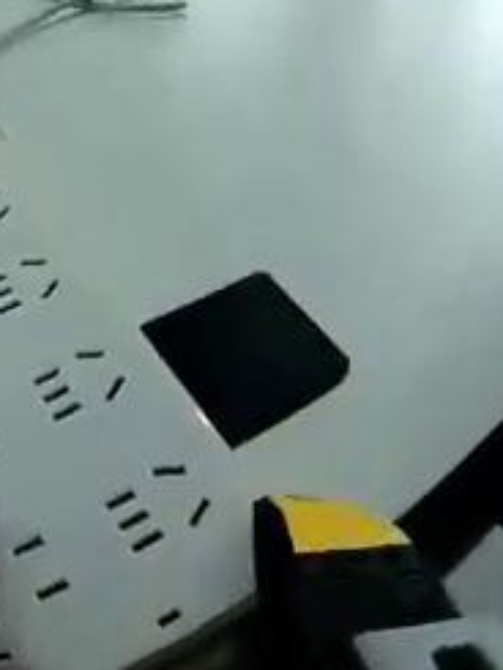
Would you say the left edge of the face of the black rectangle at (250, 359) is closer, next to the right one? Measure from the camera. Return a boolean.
true
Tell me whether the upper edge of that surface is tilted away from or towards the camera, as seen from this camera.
away from the camera
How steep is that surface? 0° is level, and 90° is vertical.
1°
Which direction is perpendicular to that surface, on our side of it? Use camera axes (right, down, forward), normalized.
[0.18, -0.61, -0.77]
